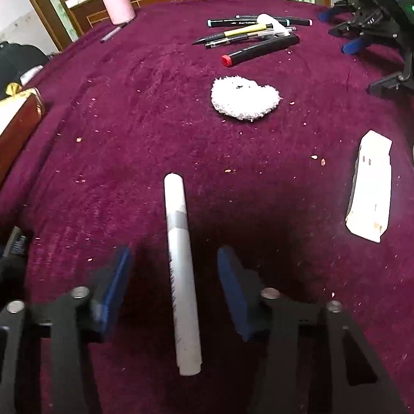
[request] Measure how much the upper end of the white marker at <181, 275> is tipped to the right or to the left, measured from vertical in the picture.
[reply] 5 deg to the left
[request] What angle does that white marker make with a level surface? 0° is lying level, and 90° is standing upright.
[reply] 5 deg
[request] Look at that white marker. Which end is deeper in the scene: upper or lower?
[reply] the upper end
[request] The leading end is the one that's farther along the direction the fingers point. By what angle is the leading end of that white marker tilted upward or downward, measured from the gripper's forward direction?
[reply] 38 deg upward
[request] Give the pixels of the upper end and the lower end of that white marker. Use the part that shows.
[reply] <172, 173> and <190, 376>
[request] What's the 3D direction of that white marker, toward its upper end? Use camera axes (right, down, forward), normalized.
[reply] (-0.15, -0.84, 0.52)
